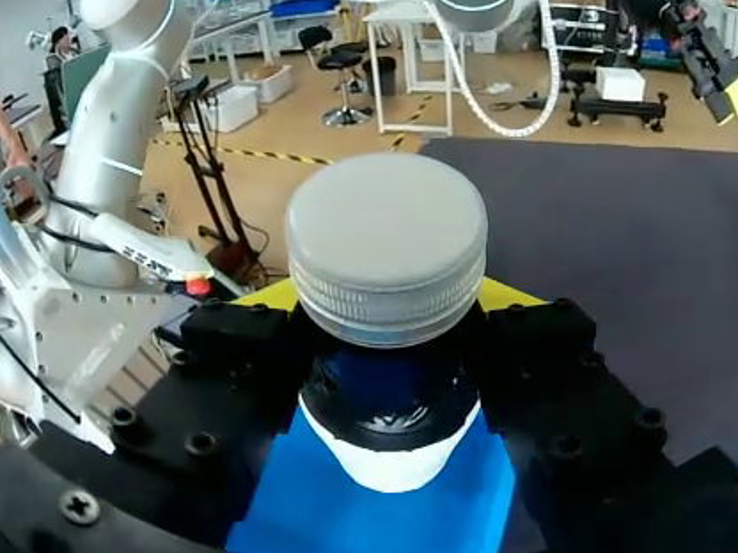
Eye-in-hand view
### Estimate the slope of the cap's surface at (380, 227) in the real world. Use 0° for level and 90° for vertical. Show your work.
Normal (right, down, forward): [-0.08, -0.45, -0.89]
Up: [-0.11, -0.65, -0.75]
Result: 14 degrees

